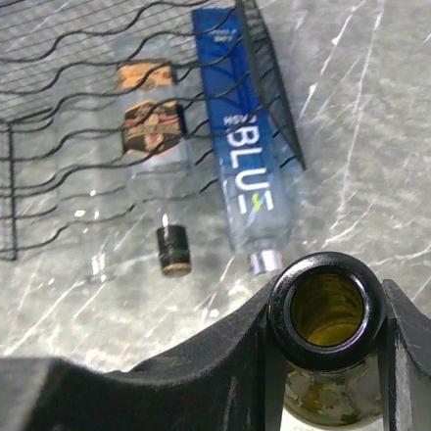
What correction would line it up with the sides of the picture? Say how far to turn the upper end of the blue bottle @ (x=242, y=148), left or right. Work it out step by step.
Ends: upper (x=212, y=8); lower (x=270, y=272)
Result: turn it 12° right

